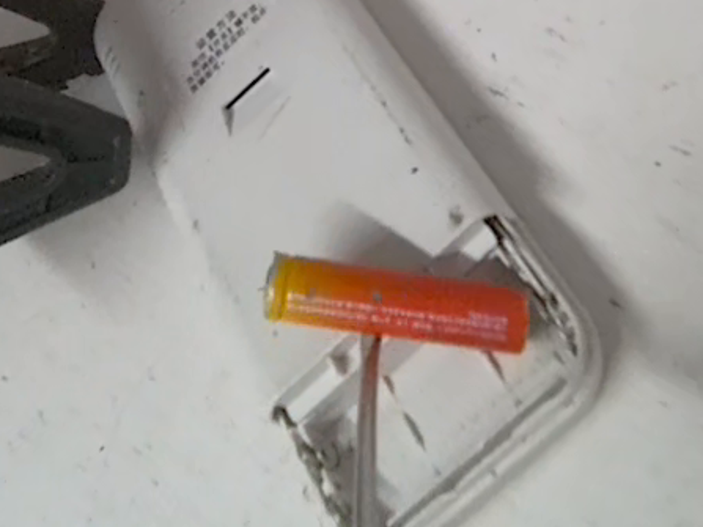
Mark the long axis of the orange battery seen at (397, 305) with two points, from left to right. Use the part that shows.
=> (266, 285) and (529, 326)
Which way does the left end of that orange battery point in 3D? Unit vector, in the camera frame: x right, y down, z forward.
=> [-0.97, -0.13, 0.19]
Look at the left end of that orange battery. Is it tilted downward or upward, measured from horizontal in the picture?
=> upward
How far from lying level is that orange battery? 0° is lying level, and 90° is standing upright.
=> 20°
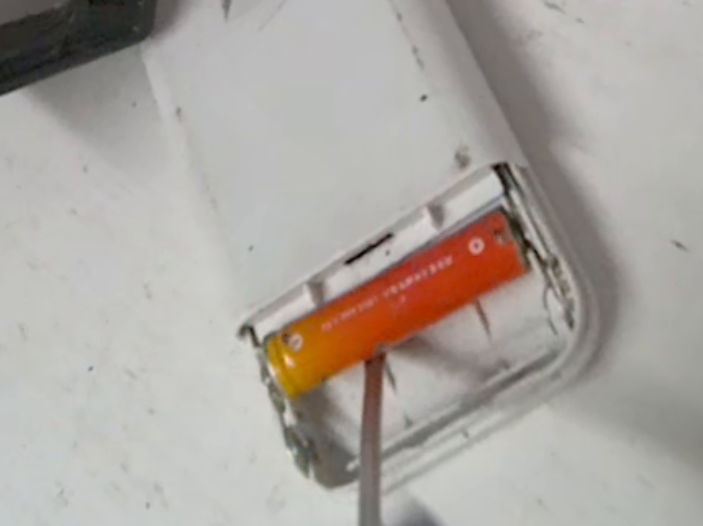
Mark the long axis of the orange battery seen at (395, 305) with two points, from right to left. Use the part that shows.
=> (517, 238) and (271, 372)
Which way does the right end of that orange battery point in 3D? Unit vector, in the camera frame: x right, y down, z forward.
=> [0.87, -0.44, -0.23]
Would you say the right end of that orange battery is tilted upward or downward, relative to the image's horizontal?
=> upward
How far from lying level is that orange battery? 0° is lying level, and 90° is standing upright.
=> 3°
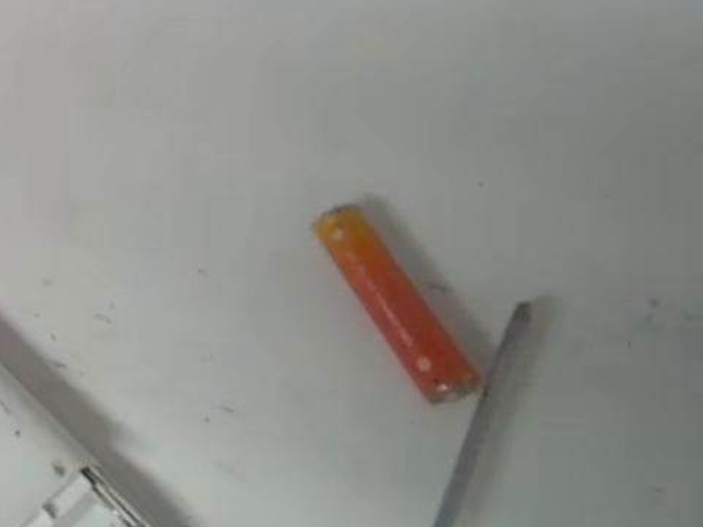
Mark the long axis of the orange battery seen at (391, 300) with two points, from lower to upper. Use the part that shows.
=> (456, 398) and (330, 210)
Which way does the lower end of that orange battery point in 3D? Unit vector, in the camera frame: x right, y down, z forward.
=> [0.46, 0.82, -0.33]
